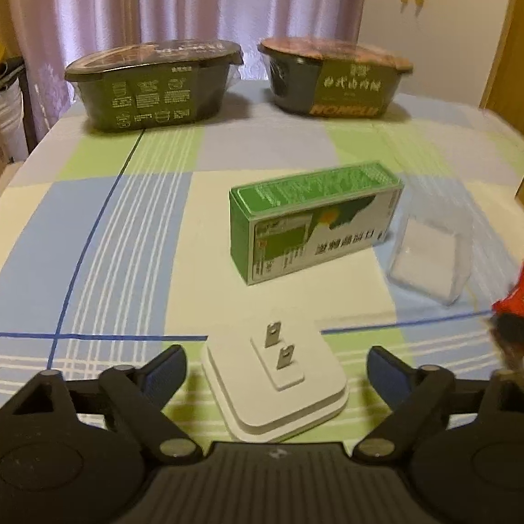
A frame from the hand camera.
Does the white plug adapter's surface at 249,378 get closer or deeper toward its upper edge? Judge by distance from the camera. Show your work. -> Normal (right, down, forward): [0.05, -0.65, -0.76]
Result: Deeper
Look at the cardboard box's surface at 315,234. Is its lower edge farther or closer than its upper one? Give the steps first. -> Normal (right, down, forward): [0.41, 0.66, -0.63]
Result: Farther
